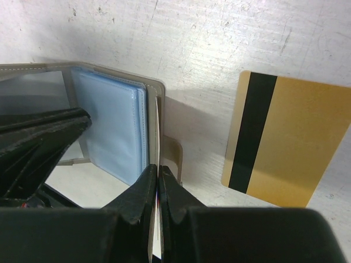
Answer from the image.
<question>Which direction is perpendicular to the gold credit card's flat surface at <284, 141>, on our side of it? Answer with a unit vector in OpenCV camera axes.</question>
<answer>(-0.47, 0.49, -0.73)</answer>
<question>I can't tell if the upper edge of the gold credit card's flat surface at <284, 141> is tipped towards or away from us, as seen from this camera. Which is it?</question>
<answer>Towards us</answer>
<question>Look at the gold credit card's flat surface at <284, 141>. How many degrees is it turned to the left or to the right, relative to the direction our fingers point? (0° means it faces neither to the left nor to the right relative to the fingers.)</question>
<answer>To the left by 31 degrees</answer>
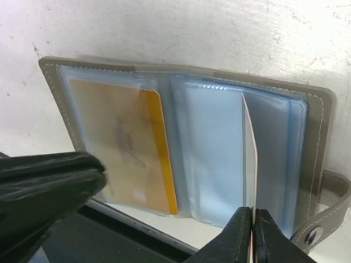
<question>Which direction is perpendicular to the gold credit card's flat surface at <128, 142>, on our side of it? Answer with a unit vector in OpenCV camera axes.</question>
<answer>(-0.53, 0.46, -0.71)</answer>
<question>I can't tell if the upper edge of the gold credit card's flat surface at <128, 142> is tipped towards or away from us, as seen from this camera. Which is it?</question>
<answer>Towards us</answer>
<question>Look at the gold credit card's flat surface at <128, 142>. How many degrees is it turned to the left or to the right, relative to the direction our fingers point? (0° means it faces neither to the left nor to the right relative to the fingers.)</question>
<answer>To the left by 21 degrees</answer>
